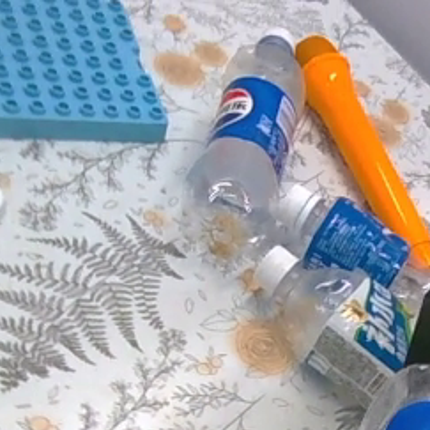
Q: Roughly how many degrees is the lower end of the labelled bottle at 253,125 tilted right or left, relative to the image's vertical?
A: 16° left
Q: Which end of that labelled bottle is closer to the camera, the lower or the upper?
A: The lower end
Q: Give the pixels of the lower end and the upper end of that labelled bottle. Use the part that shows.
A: 227,215 and 282,29
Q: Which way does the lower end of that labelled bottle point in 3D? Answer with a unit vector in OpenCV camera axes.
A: x=-0.22, y=0.65, z=-0.73
